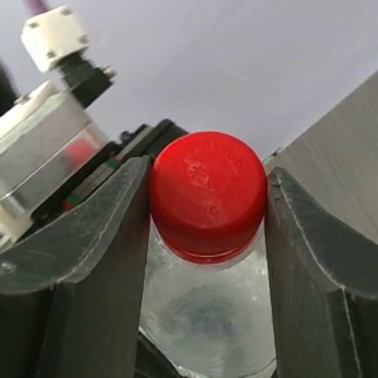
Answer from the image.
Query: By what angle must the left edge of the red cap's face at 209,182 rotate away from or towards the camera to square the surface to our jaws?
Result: 0°.
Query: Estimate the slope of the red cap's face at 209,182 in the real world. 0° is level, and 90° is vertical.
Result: 46°.
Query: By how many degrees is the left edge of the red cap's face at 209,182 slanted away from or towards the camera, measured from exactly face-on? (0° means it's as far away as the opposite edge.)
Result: 0°.
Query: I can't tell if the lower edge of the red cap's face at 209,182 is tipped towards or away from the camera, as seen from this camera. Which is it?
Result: Towards the camera.
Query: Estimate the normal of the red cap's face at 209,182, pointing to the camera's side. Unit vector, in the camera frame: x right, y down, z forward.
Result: x=-0.04, y=-0.47, z=-0.88
